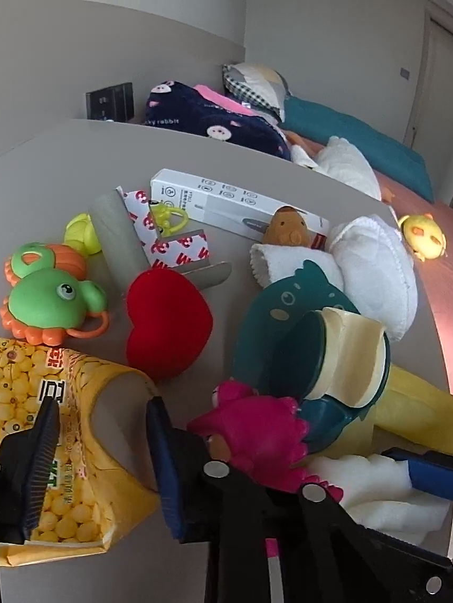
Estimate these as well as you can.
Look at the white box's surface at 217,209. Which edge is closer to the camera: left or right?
right
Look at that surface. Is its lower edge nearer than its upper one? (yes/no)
no
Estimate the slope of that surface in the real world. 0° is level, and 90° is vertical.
87°
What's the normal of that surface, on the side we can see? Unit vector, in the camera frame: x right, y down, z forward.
(-0.21, 0.61, -0.77)
